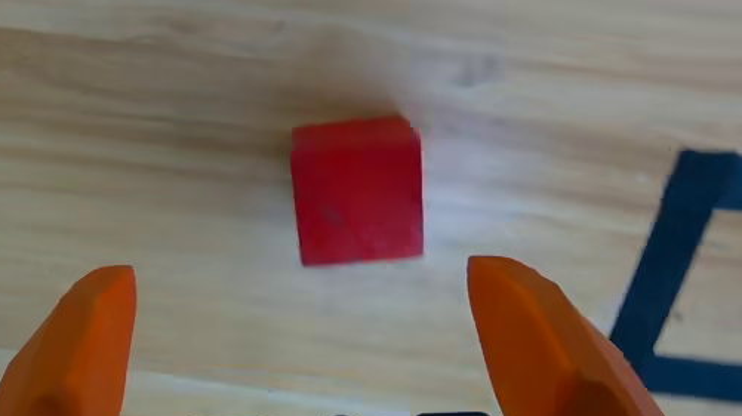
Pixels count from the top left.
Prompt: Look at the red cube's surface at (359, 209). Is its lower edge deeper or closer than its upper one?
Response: deeper

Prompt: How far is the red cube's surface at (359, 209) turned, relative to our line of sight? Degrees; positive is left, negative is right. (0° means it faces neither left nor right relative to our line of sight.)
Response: -4

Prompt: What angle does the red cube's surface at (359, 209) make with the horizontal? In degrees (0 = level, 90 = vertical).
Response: 1°

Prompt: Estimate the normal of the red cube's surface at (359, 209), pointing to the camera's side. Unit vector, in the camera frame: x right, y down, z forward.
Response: [0.08, 0.32, -0.94]

